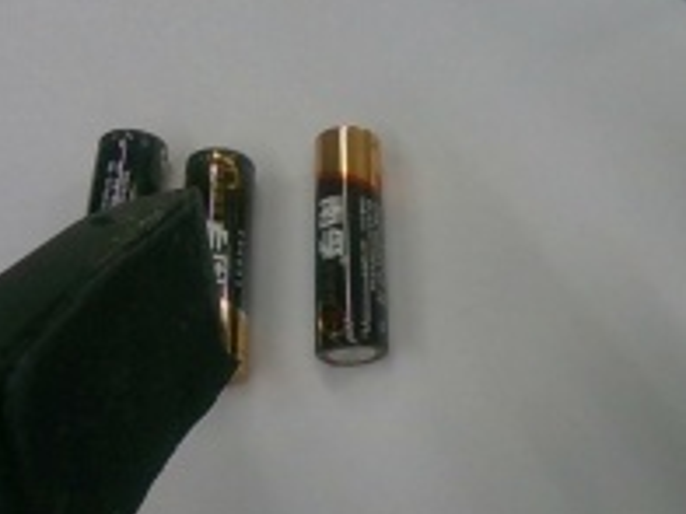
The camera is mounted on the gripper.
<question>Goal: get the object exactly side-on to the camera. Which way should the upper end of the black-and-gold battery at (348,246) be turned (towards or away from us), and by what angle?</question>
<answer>Turn it towards us by 23 deg</answer>
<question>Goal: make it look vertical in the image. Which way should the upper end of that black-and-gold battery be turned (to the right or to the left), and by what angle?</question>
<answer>Turn it right by 2 deg</answer>
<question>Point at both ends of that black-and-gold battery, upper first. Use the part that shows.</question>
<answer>(345,127) and (352,365)</answer>
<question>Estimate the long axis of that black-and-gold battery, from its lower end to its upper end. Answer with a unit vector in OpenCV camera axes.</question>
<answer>x=-0.03, y=-0.93, z=0.37</answer>
